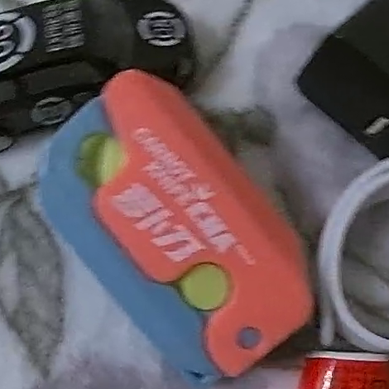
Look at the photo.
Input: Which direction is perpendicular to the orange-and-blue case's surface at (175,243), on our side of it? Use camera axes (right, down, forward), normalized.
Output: (-0.06, -0.06, -1.00)
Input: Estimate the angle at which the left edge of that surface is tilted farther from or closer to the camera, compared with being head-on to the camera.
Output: farther by 5°
